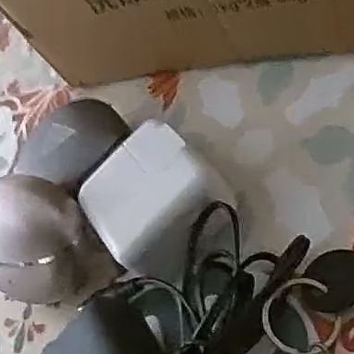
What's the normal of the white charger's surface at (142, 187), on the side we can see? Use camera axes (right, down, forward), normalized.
(-0.50, -0.48, -0.72)

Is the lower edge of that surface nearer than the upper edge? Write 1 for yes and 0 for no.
1

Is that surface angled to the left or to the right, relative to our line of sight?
left

